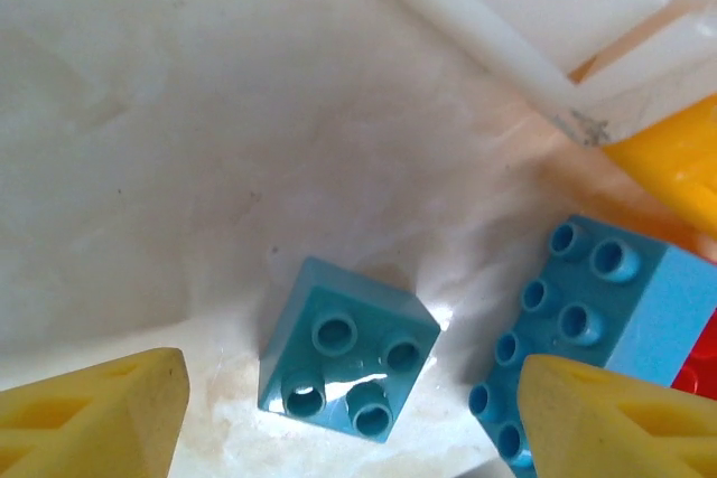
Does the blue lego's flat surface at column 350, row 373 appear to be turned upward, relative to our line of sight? Nope.
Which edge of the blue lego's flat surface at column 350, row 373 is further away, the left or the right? Right.
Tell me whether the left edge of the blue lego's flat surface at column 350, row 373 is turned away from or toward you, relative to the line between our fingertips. Toward.
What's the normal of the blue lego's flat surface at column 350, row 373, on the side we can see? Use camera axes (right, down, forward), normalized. (0.18, 0.25, -0.95)
